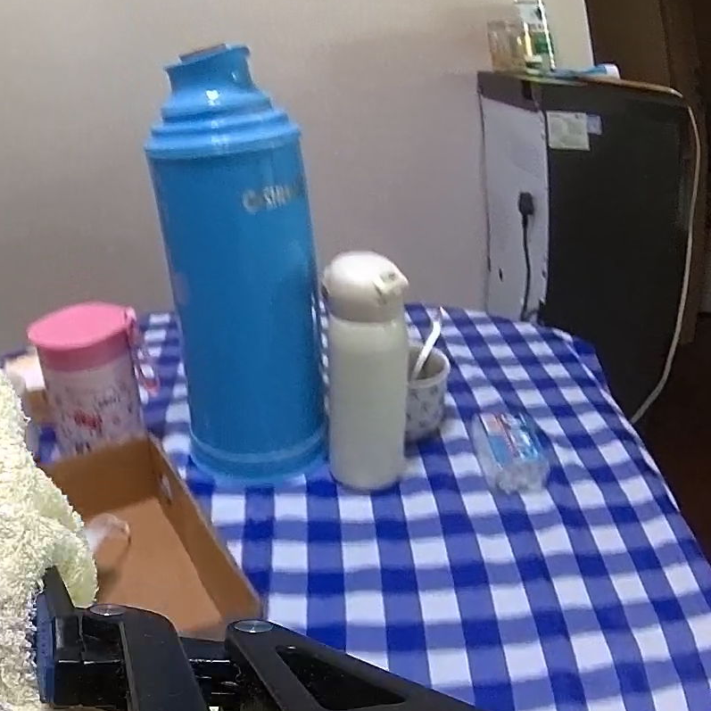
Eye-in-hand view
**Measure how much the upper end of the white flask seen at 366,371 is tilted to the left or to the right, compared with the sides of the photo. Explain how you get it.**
Ends: upper 365,251; lower 360,492
Result: 1° right

